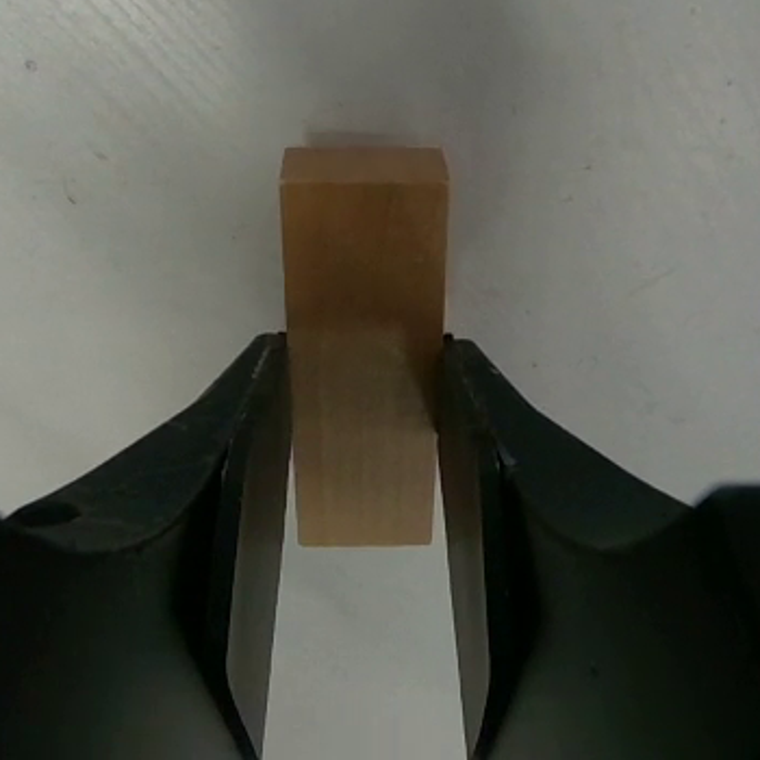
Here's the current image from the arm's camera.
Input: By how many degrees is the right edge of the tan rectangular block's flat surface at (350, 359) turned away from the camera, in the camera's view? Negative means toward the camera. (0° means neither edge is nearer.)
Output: 1
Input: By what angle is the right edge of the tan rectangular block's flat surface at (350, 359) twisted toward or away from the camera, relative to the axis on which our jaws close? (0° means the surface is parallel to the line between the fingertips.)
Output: 2° away from the camera
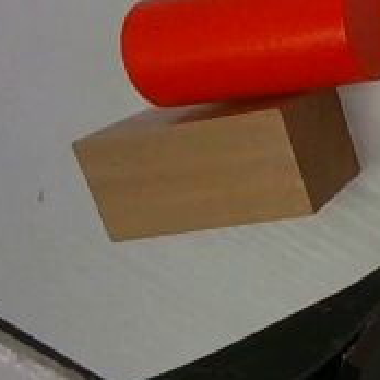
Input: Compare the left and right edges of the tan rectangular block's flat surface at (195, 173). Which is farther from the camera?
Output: the left edge
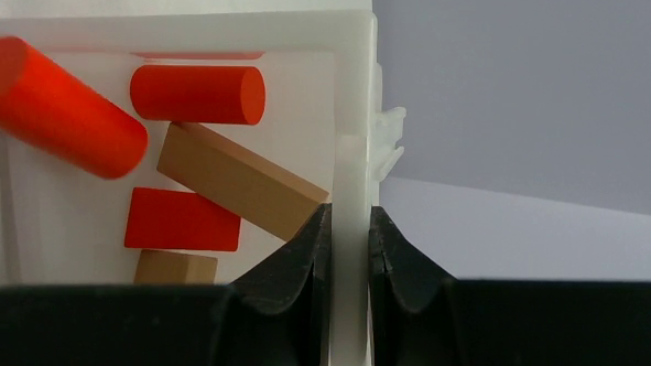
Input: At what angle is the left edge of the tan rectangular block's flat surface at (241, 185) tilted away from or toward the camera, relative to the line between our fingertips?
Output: 8° away from the camera
